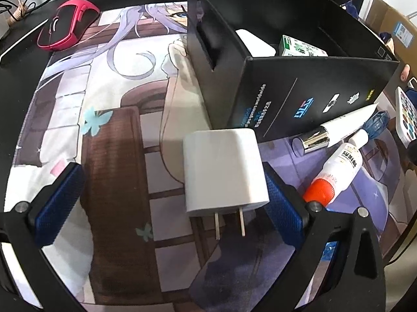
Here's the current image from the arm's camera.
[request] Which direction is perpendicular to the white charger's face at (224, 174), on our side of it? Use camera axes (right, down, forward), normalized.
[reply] (0.08, -0.40, -0.91)
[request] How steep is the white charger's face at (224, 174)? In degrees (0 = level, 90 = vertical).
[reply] 3 degrees
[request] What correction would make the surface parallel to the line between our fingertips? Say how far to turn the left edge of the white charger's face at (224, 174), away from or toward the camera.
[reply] turn it 6 degrees toward the camera
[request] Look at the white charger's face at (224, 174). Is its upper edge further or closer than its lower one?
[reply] further
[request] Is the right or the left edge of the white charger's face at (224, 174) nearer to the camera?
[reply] the left edge
